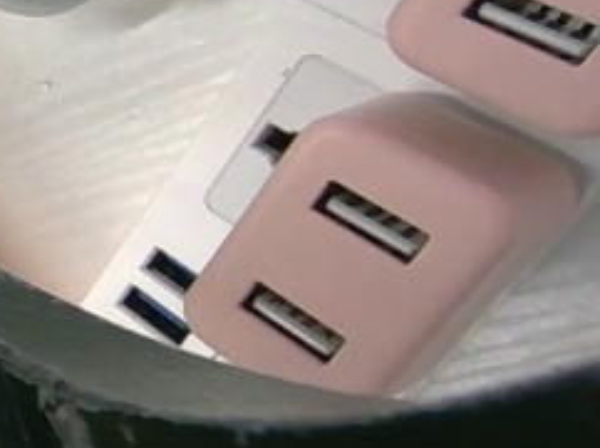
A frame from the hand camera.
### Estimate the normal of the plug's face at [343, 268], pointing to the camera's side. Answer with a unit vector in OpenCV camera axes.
x=-0.33, y=0.14, z=-0.93

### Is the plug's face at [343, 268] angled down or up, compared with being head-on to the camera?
down

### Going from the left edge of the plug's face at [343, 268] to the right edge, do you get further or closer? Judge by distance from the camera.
closer

